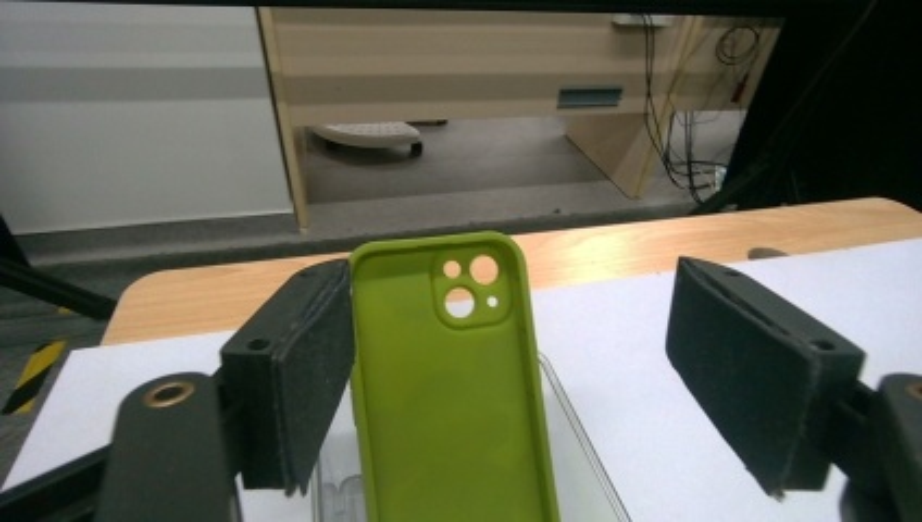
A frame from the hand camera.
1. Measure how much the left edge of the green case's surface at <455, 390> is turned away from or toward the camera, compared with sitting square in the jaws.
toward by 11 degrees
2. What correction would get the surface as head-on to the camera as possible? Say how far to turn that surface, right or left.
turn it left by 10 degrees
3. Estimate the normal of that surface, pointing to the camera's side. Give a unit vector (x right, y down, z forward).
[0.18, -0.10, -0.98]
